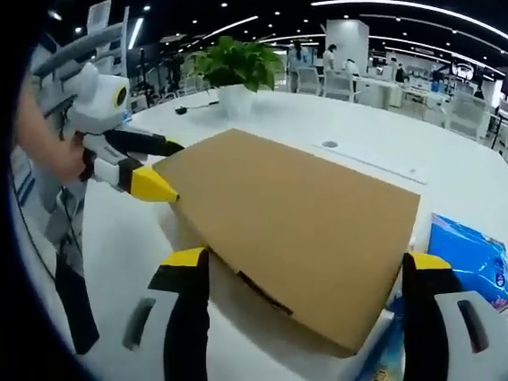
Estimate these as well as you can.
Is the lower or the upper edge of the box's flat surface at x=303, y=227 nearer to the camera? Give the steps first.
Normal (right, down, forward): [-0.14, -0.79, -0.60]
Result: The lower edge.
